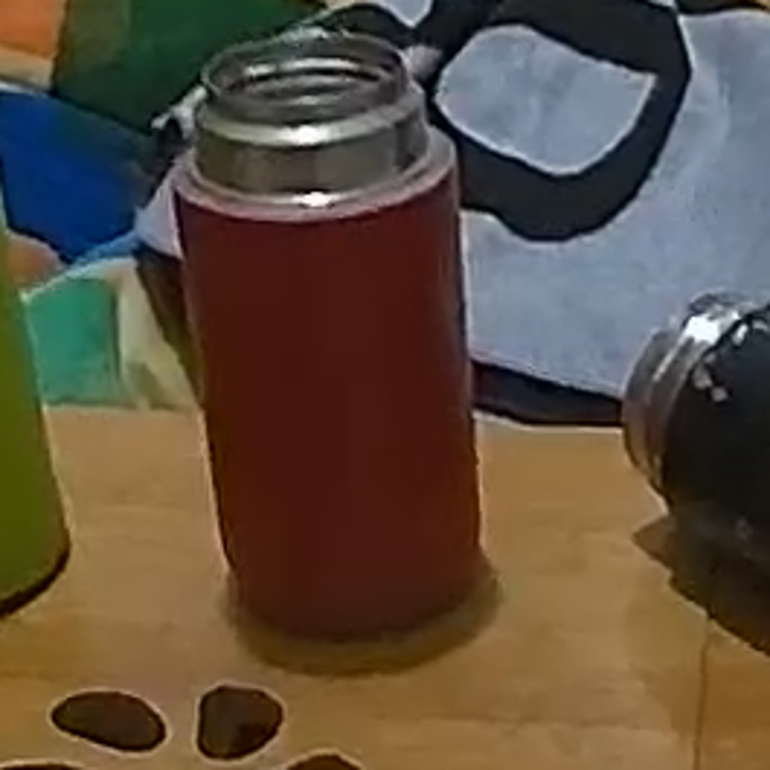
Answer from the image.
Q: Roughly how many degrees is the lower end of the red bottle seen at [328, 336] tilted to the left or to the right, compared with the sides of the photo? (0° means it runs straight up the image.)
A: Right by 4°
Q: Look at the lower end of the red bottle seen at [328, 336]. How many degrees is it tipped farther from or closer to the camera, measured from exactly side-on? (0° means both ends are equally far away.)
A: Farther by 26°
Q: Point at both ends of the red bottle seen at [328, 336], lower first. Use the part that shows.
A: [350, 640] and [310, 30]
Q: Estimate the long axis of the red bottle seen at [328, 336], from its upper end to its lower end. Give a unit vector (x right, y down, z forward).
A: [0.05, 0.89, 0.45]
